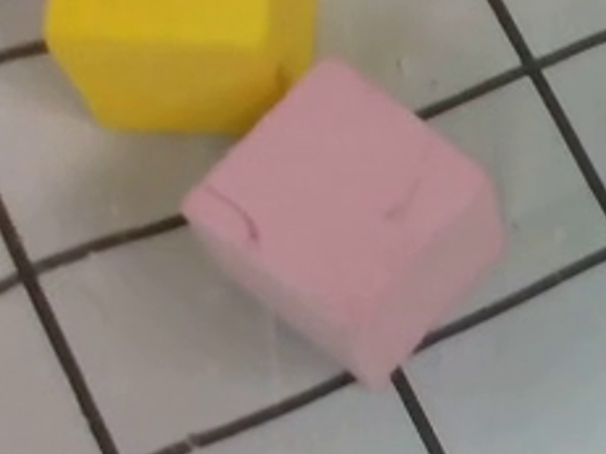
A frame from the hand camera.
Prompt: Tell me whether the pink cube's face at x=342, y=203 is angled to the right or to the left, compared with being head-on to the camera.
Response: left

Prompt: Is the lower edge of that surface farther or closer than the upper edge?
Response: closer

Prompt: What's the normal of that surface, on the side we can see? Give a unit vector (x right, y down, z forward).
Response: (-0.16, -0.32, -0.93)

